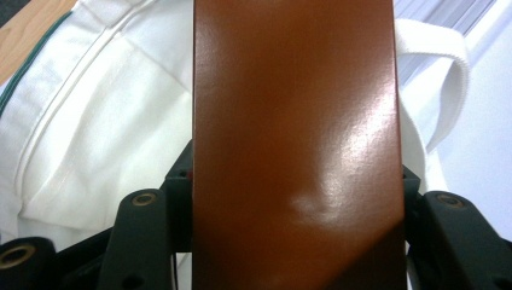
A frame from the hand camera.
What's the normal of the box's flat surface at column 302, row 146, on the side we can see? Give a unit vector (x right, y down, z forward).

(-0.01, -0.07, -1.00)

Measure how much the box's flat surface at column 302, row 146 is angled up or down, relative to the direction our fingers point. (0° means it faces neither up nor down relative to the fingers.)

21° up

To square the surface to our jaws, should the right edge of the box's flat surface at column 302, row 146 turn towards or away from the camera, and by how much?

0°

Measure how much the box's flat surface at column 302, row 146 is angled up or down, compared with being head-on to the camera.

4° up

